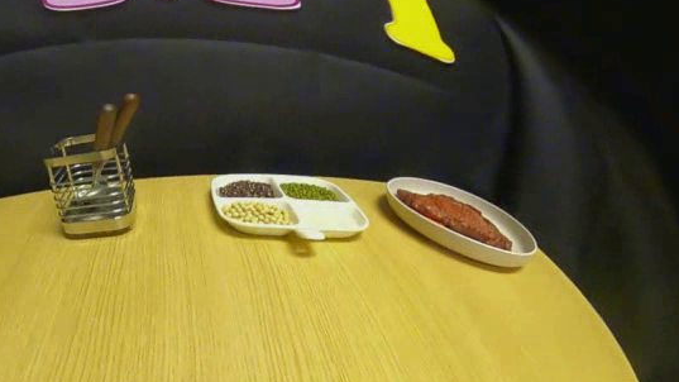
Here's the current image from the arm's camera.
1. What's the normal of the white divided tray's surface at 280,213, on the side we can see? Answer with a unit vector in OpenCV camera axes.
[0.14, -0.92, -0.35]
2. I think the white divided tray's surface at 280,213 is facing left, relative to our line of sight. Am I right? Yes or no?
no
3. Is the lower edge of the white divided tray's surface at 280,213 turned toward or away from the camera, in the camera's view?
toward the camera
